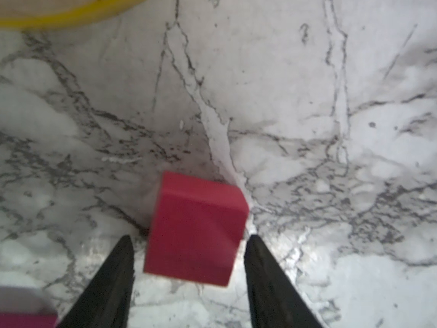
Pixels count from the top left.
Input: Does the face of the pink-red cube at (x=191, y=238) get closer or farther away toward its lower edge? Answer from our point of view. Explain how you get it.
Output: Normal (right, down, forward): x=0.21, y=0.31, z=-0.93
Result: farther away
